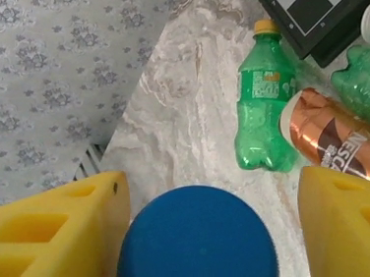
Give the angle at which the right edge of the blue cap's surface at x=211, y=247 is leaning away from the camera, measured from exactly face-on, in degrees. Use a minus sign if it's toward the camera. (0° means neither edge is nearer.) -1
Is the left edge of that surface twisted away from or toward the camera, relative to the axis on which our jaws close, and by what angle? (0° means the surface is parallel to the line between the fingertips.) 0°
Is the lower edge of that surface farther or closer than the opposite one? Closer
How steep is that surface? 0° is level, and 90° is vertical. 48°
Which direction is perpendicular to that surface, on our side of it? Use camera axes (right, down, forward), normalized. x=-0.07, y=-0.52, z=-0.85
